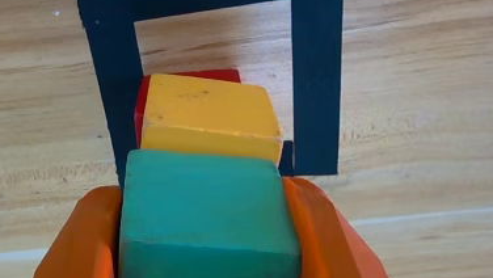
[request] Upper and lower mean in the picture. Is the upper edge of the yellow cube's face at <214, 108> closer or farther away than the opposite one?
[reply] Farther away
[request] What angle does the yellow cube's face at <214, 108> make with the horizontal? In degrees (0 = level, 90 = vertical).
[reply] 86°
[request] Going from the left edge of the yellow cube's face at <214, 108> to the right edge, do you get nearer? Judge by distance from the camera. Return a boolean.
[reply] False
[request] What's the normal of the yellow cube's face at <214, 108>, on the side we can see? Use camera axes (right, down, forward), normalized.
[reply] [0.20, -0.84, -0.50]
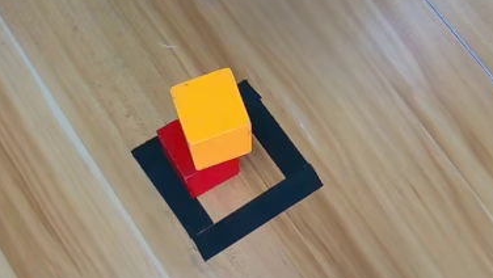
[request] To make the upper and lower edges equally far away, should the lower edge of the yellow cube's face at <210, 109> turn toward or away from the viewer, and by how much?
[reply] Turn it 29° away from the viewer
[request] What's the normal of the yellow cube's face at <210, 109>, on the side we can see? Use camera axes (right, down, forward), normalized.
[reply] [-0.02, -0.43, -0.90]
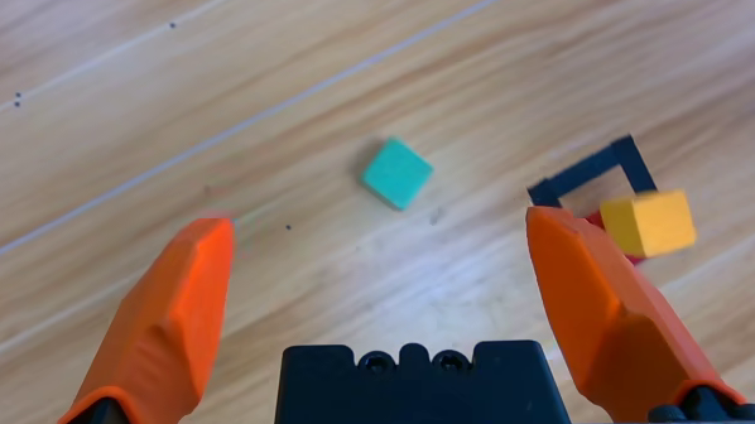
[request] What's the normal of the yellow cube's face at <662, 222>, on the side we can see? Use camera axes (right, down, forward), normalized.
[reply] [0.11, 0.02, -0.99]
